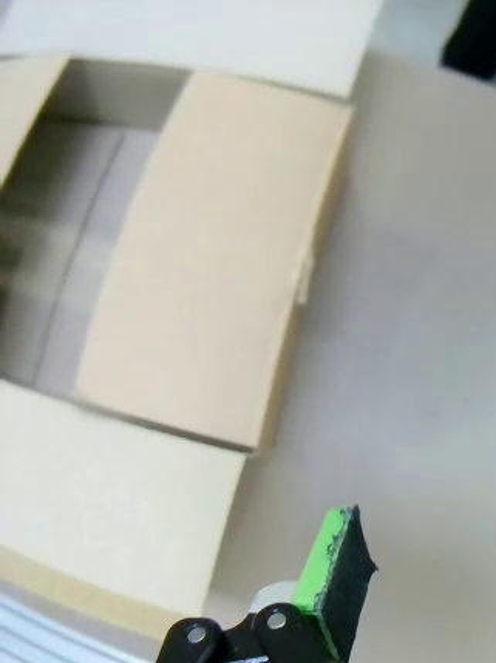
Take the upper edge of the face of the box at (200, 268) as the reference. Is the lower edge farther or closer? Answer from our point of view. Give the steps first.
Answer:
Normal (right, down, forward): [-0.15, -0.21, -0.97]
Result: closer
